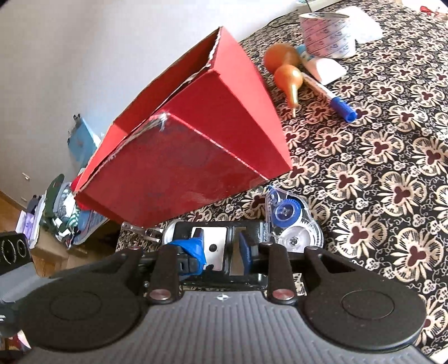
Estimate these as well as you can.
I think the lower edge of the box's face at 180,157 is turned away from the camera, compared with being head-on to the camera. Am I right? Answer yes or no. yes
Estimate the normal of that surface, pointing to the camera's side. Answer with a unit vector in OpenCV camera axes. x=0.01, y=0.77, z=-0.64
